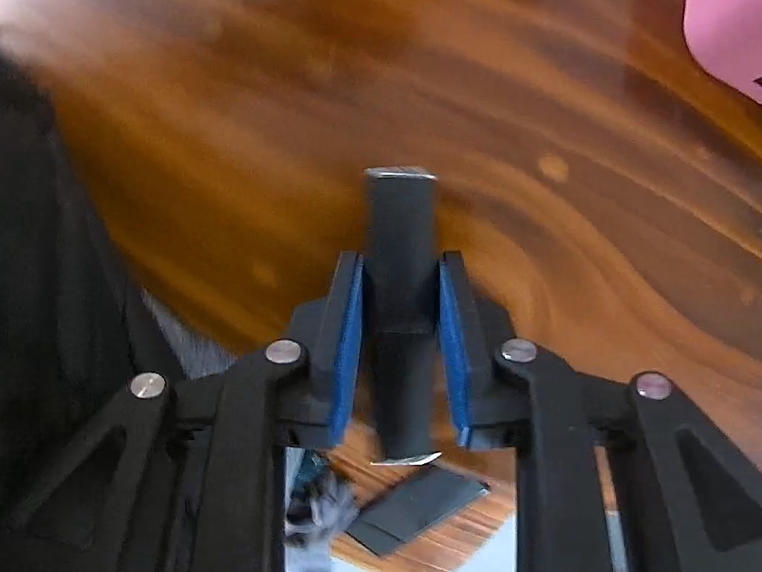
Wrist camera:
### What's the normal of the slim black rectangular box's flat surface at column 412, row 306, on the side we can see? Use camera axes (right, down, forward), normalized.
x=-0.09, y=0.22, z=-0.97

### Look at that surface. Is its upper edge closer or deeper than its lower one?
closer

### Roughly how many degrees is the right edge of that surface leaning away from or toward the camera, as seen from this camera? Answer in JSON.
{"direction": "toward", "degrees": 1}

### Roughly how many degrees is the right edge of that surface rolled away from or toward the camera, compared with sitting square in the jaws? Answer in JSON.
{"direction": "toward", "degrees": 3}

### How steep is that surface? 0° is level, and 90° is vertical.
6°

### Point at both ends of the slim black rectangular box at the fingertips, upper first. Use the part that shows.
column 402, row 167 and column 400, row 464

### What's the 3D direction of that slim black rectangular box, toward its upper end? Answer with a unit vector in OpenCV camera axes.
x=0.00, y=-0.97, z=-0.23

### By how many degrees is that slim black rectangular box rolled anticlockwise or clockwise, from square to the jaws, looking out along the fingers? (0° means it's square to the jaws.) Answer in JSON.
{"direction": "none", "degrees": 0}

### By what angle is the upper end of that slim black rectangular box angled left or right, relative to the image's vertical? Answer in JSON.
{"direction": "none", "degrees": 0}

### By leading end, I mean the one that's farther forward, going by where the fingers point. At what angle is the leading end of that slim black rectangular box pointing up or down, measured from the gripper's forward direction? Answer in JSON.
{"direction": "up", "degrees": 71}

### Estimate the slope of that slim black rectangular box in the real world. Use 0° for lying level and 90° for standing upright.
5°

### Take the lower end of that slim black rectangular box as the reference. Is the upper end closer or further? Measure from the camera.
closer

